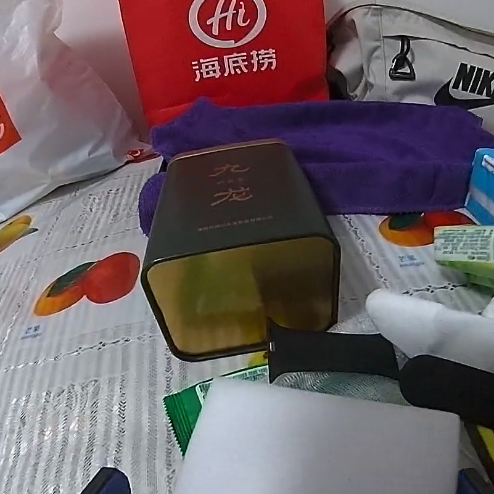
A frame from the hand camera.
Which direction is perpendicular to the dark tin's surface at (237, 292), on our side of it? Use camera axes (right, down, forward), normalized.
[0.08, 0.56, -0.83]
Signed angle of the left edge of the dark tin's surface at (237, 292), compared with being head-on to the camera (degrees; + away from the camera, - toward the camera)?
-5
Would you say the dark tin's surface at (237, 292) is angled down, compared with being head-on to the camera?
yes
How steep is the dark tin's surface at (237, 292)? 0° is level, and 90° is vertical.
90°
